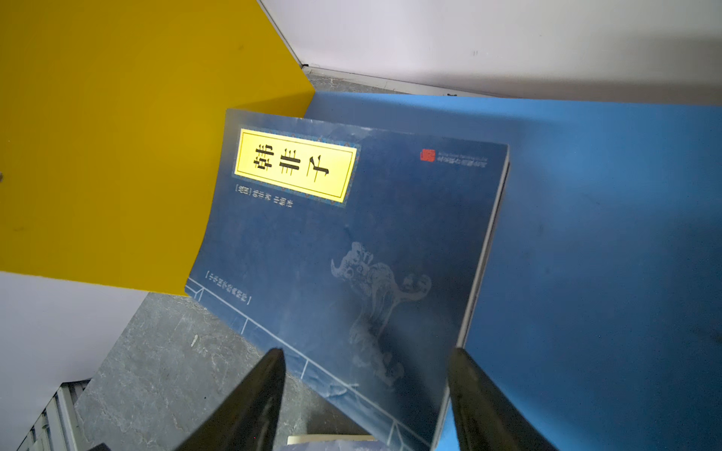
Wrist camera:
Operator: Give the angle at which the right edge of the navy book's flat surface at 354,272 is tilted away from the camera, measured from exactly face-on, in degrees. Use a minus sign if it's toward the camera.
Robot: -30
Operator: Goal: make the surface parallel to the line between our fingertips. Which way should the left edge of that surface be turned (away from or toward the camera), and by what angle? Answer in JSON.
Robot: {"turn": "toward", "degrees": 28}
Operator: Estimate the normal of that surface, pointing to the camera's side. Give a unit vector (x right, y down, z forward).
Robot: (-0.48, -0.19, -0.86)
